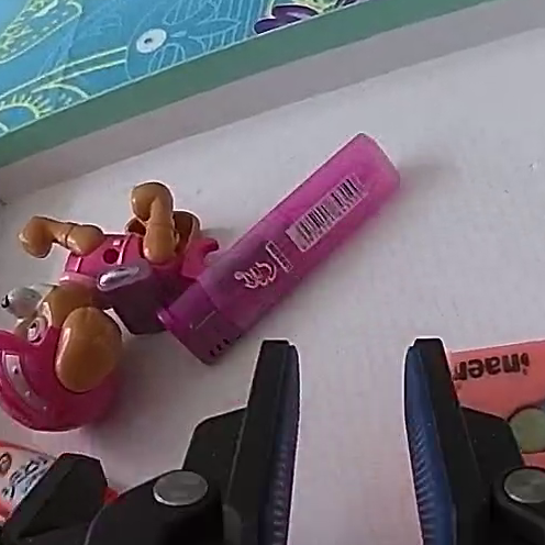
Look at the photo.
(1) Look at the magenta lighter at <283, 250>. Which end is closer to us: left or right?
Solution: Left.
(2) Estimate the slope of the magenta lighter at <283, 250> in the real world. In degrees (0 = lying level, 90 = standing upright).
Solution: 1 degree.
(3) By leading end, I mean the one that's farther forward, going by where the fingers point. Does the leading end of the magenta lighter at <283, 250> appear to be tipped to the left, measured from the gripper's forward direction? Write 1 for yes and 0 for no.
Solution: 0
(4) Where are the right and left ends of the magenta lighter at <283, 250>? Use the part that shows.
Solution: <389, 156> and <178, 343>
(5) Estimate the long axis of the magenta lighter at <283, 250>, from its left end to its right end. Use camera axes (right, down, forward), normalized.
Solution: x=0.74, y=-0.66, z=0.13
